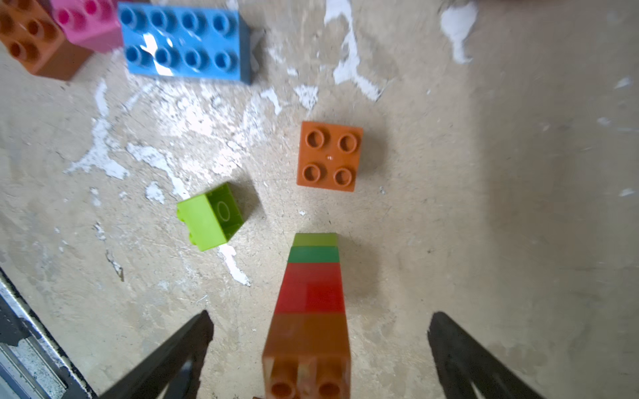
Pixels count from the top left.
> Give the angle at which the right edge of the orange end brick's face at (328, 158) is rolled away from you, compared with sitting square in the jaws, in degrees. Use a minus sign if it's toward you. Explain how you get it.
Normal (right, down, forward): x=-0.01, y=0.26, z=-0.97
Line between the fingertips: x=1.00, y=0.01, z=0.00
Result: 0
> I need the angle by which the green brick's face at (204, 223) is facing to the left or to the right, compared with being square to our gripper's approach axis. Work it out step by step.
Normal (right, down, forward): x=0.00, y=0.27, z=-0.96
Fingers: x=0.00, y=-0.45, z=0.89
Result: 0°
